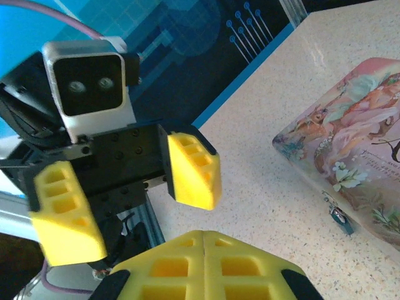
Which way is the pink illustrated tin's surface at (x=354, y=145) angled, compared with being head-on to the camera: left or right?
left
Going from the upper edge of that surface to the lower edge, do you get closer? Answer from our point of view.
yes
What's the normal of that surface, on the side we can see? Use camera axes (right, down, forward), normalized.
x=-0.61, y=-0.60, z=-0.51
